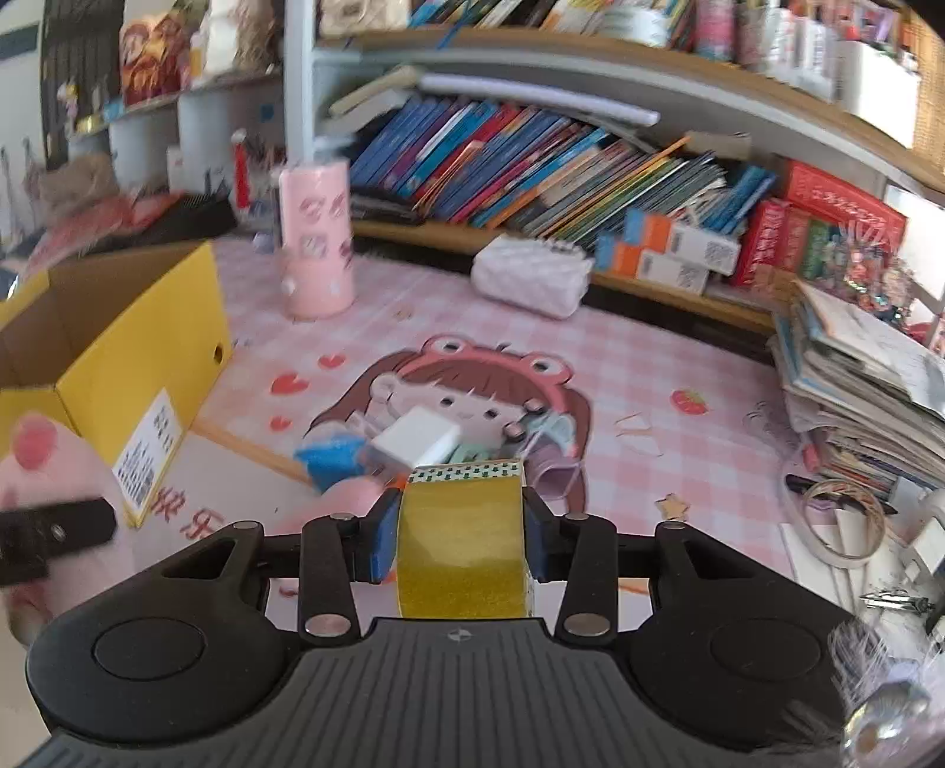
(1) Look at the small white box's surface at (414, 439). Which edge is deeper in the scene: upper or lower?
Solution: upper
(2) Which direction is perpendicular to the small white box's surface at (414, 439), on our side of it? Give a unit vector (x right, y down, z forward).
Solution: x=0.11, y=-0.79, z=-0.61
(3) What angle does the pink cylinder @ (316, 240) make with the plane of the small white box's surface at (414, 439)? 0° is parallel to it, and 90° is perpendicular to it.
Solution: 86°
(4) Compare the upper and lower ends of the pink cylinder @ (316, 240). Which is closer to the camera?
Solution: upper
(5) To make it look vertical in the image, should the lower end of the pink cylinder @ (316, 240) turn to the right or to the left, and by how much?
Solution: turn it 5° left
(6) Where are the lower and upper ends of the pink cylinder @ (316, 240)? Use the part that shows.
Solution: (324, 318) and (310, 162)
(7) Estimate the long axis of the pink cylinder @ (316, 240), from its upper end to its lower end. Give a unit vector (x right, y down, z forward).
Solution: x=-0.06, y=0.81, z=0.58
